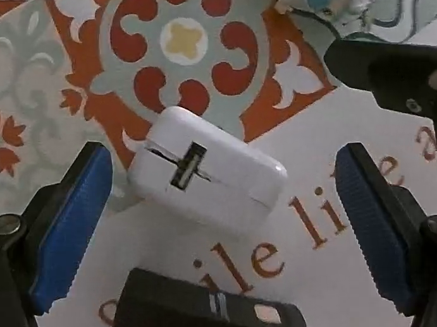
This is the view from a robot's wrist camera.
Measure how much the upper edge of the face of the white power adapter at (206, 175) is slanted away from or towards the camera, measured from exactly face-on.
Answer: towards by 3°
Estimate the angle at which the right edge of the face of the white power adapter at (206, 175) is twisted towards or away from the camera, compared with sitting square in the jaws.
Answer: away by 8°
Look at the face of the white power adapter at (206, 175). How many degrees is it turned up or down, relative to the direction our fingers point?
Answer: up by 31°
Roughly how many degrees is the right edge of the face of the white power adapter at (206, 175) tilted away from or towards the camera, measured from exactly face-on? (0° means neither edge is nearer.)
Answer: away by 6°
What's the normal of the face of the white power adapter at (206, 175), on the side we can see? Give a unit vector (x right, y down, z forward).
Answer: x=0.14, y=0.02, z=-0.99
